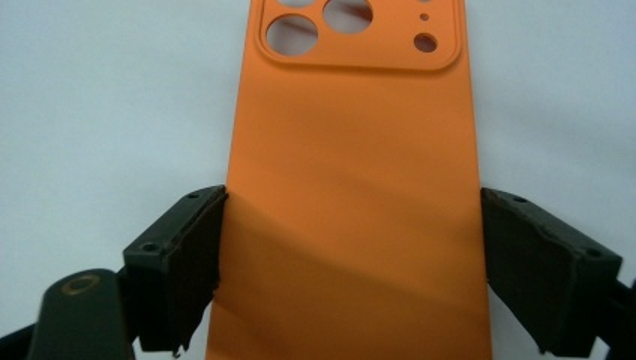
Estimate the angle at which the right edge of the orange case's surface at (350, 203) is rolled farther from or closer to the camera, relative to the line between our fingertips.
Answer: Closer to the camera by 2 degrees.
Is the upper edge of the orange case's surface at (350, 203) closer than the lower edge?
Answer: No.
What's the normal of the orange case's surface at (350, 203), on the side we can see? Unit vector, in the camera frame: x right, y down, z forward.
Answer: (-0.02, -0.23, -0.97)
